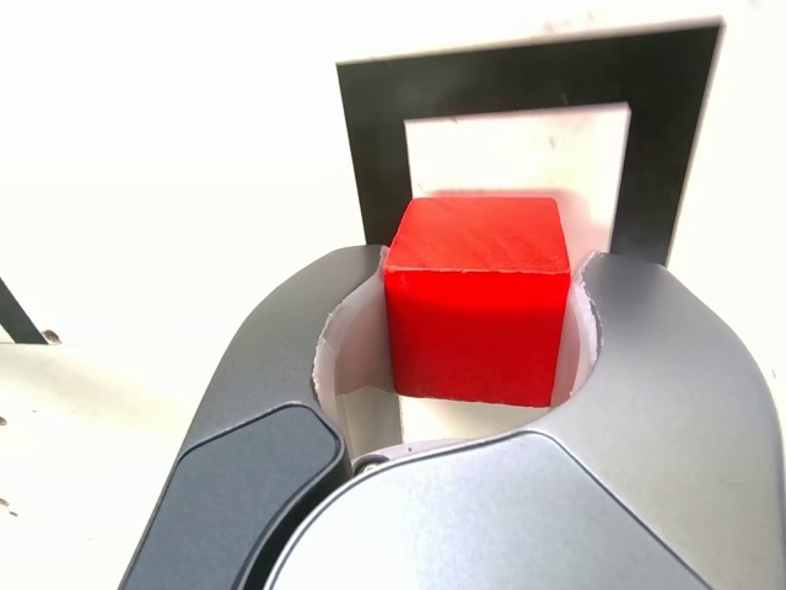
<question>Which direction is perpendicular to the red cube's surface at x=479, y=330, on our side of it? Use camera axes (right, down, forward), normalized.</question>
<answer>[-0.17, 0.45, -0.88]</answer>
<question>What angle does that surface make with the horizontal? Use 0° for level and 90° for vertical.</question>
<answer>9°</answer>
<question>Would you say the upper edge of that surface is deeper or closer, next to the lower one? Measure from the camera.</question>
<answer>closer</answer>
